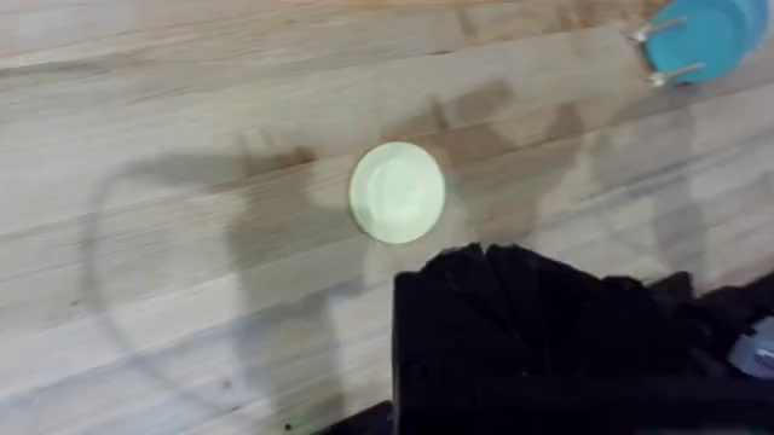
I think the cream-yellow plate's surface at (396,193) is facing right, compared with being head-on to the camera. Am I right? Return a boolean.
true
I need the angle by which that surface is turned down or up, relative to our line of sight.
down by 1 deg
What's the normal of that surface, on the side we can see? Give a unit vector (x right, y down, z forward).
[0.32, 0.06, -0.95]
